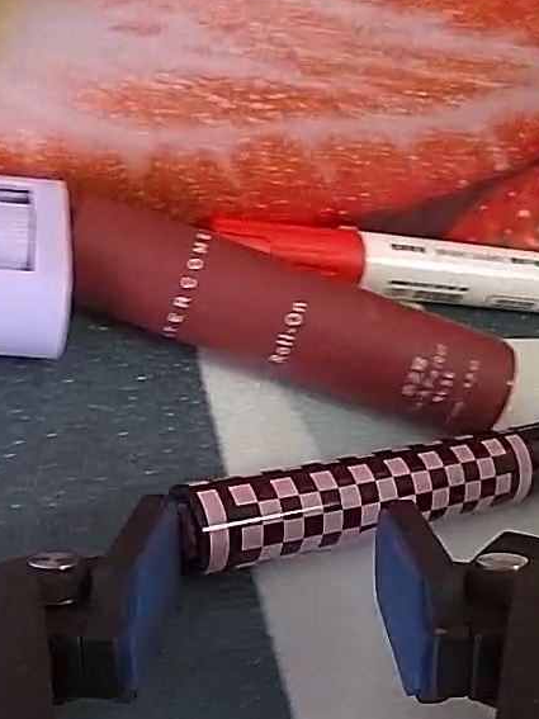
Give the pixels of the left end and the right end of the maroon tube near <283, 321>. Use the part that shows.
<56, 235> and <511, 406>
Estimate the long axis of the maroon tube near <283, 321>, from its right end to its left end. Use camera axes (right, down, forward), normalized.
x=-0.93, y=-0.34, z=-0.14
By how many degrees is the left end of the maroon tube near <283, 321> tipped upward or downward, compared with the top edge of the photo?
21° up
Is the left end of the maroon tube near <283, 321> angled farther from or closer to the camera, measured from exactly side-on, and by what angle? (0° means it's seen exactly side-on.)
8° closer
